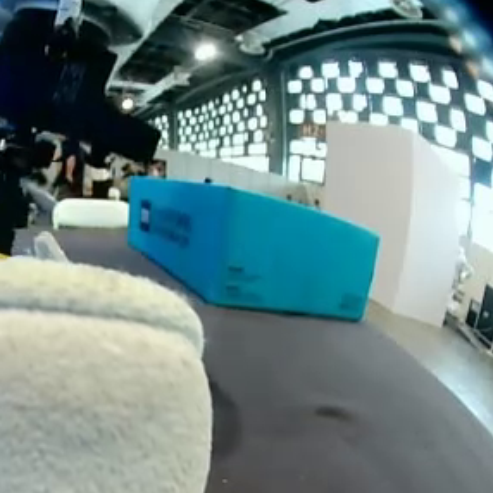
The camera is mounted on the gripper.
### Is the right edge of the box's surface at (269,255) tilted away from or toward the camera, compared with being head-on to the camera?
away from the camera

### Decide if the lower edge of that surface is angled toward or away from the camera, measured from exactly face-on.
away from the camera

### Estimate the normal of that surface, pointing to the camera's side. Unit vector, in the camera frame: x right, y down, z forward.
(0.53, 0.22, -0.82)

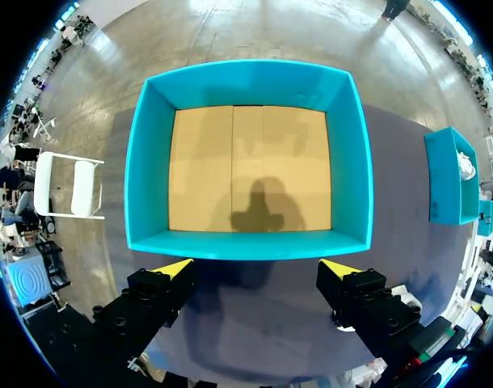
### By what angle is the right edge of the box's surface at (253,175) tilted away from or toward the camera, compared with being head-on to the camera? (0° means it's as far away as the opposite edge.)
1 degree toward the camera

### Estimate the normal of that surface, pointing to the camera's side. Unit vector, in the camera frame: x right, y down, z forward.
(-0.05, -0.03, -1.00)

